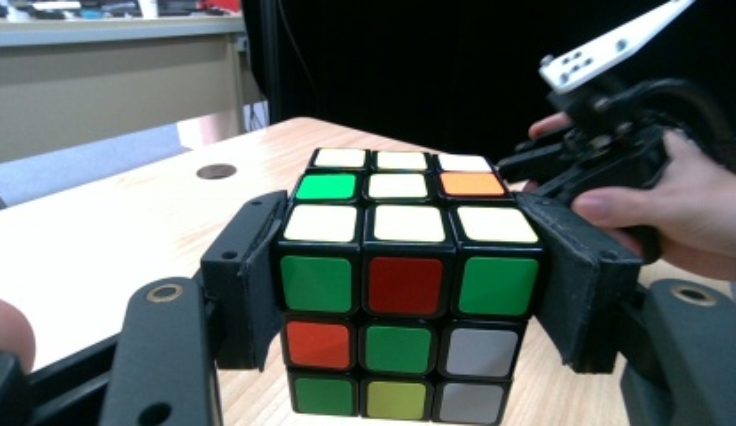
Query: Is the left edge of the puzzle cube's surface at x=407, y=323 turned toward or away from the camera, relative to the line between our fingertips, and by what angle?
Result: Away by 2°
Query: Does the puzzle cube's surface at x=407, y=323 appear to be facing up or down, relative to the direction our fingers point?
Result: Down
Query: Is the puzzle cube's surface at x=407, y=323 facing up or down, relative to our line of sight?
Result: Down
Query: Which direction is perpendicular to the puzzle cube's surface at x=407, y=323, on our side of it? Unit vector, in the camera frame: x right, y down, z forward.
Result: [-0.02, 0.45, -0.89]
